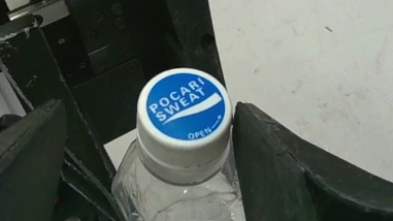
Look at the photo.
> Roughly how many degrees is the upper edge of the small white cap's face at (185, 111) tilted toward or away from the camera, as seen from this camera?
29 deg away.
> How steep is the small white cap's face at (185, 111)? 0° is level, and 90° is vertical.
22 deg.
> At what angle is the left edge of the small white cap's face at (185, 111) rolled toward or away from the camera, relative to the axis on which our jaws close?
2 deg away.
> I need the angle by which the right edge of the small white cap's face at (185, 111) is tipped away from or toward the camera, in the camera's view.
1 deg away.
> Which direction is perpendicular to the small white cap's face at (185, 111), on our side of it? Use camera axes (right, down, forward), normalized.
(0.04, -0.49, -0.87)
